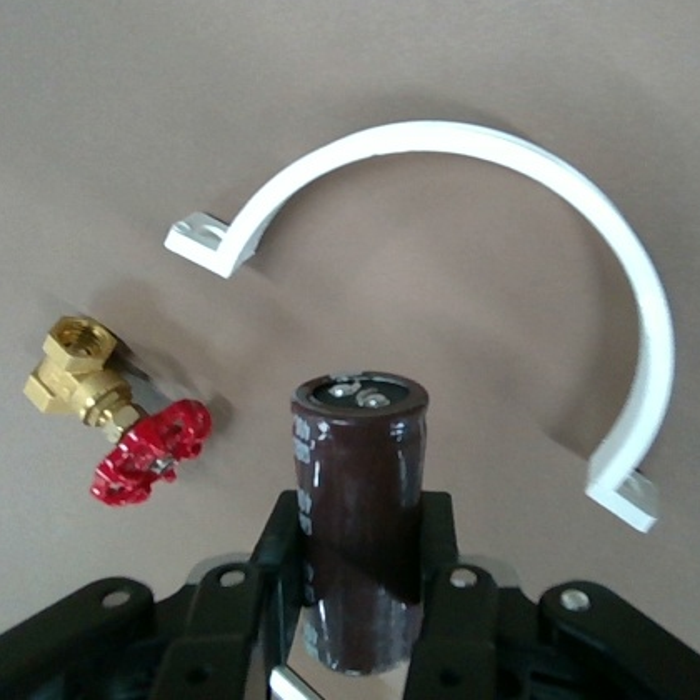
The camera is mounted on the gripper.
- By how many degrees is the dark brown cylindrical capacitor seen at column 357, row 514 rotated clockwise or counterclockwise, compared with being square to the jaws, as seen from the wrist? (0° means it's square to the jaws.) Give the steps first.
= Ends: lower column 364, row 674; upper column 350, row 373
Axis, upper to lower (right, down, forward): [0.05, 0.96, 0.28]
Fingers: [0.08, -0.15, 0.98]
Result: 0 degrees
